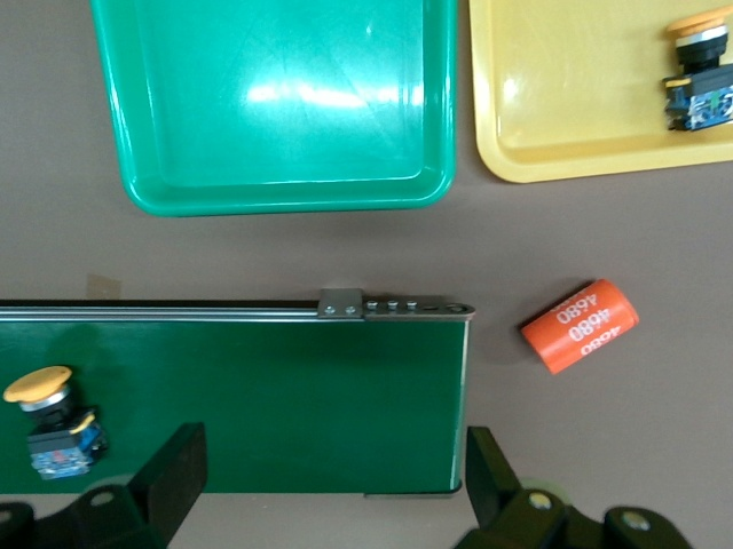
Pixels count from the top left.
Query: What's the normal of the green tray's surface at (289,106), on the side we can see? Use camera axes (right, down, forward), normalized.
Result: [-0.01, 0.26, -0.97]
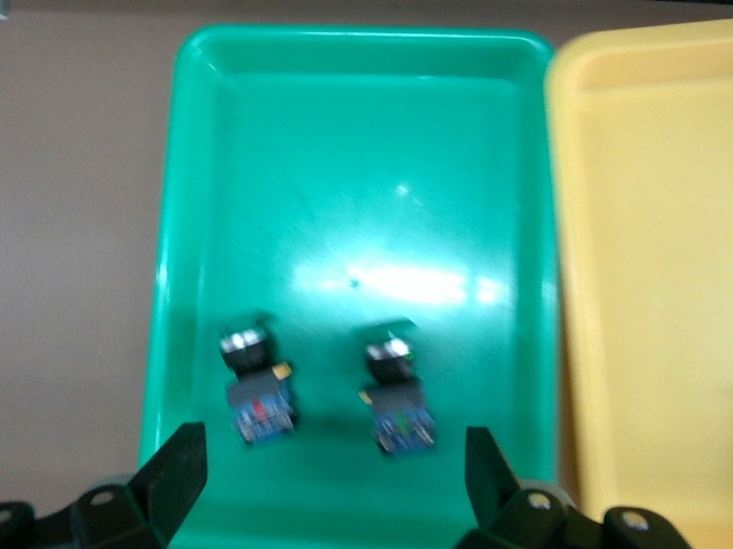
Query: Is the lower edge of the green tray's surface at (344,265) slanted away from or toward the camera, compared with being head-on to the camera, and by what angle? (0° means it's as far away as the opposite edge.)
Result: 6° toward the camera
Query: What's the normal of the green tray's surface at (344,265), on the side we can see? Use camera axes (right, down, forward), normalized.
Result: [-0.06, -0.09, -0.99]
